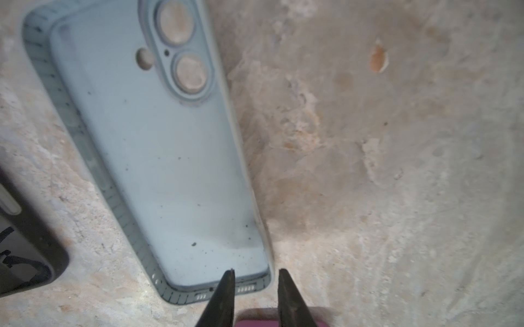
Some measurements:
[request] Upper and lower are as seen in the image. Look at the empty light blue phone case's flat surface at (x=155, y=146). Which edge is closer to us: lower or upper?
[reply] Upper.
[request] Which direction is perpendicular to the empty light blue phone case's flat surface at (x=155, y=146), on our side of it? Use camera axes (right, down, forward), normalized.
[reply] x=0.02, y=0.29, z=-0.96
